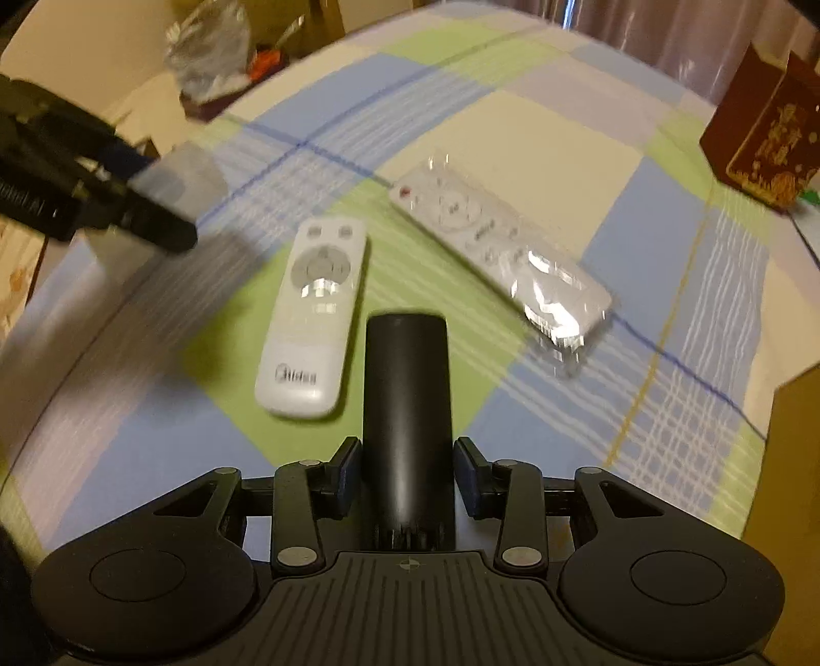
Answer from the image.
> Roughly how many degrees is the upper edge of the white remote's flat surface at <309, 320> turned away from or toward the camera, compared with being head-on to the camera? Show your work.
Normal (right, down, forward): x=0.01, y=-0.44, z=-0.90
Result: 29 degrees away from the camera
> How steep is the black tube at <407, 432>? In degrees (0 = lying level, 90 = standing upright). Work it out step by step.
Ends: upper <401, 312>; lower <414, 552>
Axis, lower to upper (right, down, forward): x=-0.06, y=-0.89, z=0.45
Up: x=-0.02, y=-0.43, z=-0.90
Result: 1 degree
